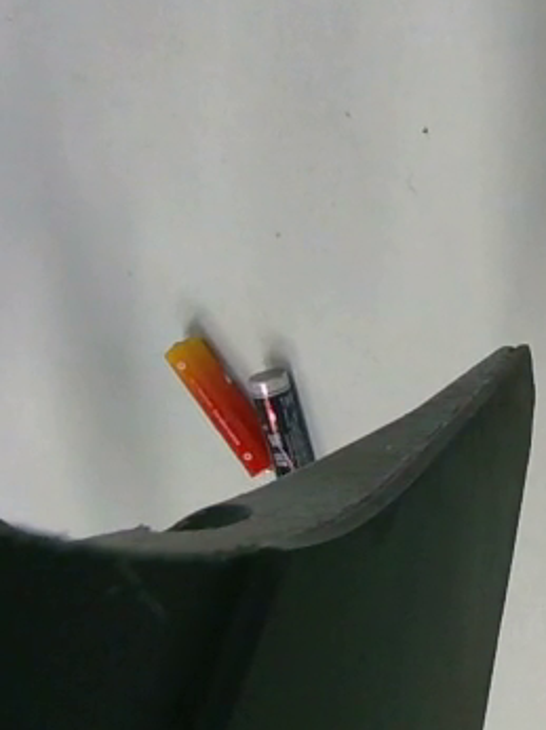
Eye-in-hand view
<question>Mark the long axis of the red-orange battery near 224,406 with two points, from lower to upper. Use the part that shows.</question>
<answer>266,468 and 181,342</answer>
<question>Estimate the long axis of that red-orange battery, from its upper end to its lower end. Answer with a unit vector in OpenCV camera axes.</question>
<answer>(0.53, 0.84, -0.11)</answer>
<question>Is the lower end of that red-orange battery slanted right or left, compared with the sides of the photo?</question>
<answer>right</answer>
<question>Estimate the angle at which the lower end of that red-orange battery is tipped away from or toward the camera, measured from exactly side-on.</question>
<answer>toward by 5°</answer>
